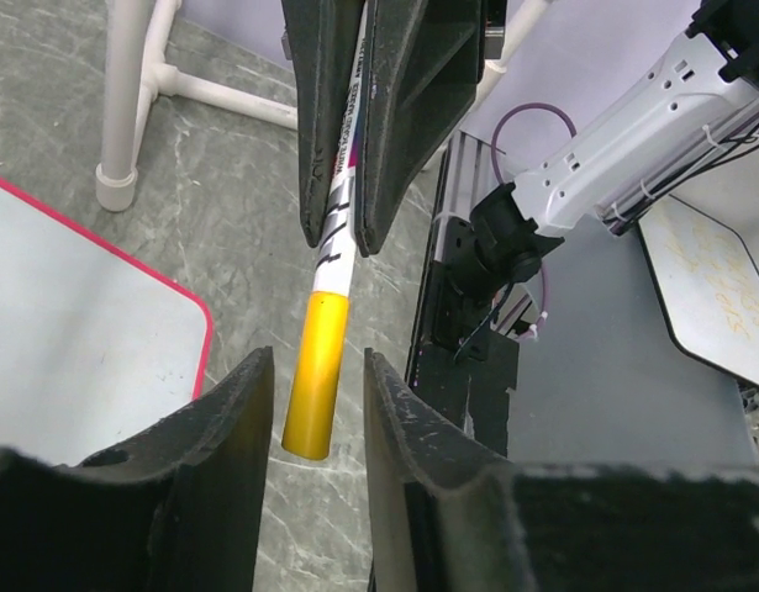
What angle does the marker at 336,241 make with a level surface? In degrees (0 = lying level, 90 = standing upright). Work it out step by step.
Ends: lower 307,459; upper 367,5
Axis, upper to lower (right, down, forward): x=-0.11, y=0.97, z=-0.22
Up: x=0.42, y=-0.50, z=-0.76
Result: 21 deg
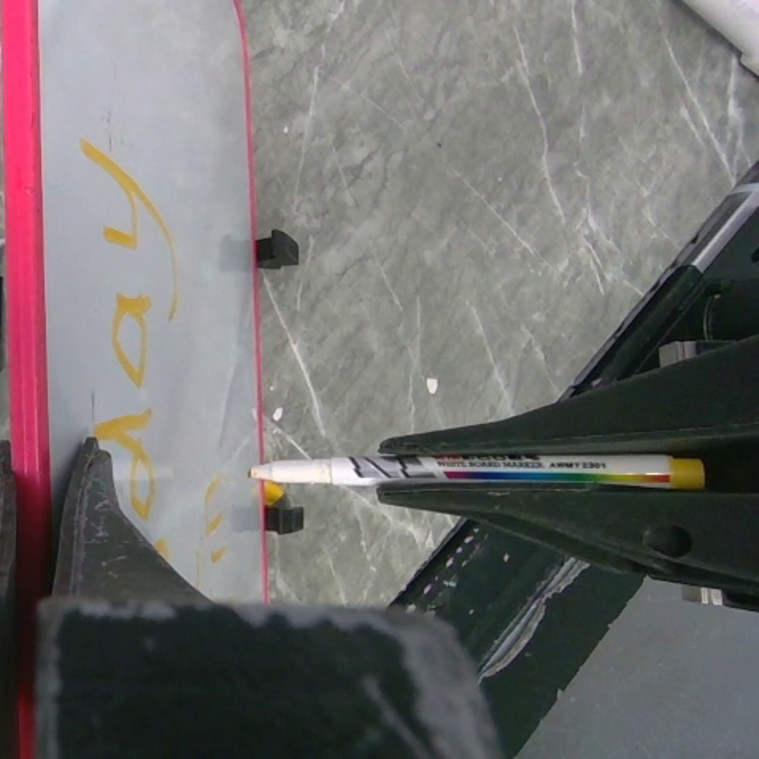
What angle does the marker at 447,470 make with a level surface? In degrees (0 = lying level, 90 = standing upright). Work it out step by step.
Ends: left 250,472; right 703,468
Axis, right to left (right, down, forward): x=-0.98, y=0.08, z=0.17
Up: x=0.57, y=-0.05, z=-0.82
Result: 45 deg
